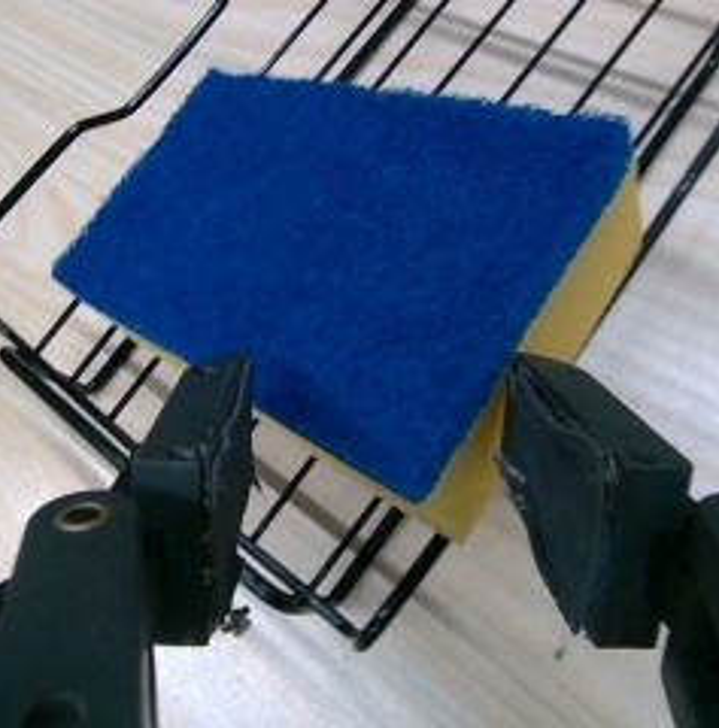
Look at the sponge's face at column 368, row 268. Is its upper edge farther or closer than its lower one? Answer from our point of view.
farther
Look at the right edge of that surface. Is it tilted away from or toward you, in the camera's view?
toward
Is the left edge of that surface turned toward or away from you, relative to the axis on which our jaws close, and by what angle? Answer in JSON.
{"direction": "away", "degrees": 21}
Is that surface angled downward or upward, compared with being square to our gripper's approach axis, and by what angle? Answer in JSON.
{"direction": "up", "degrees": 40}
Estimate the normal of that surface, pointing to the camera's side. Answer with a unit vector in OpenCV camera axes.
x=-0.30, y=-0.35, z=-0.89
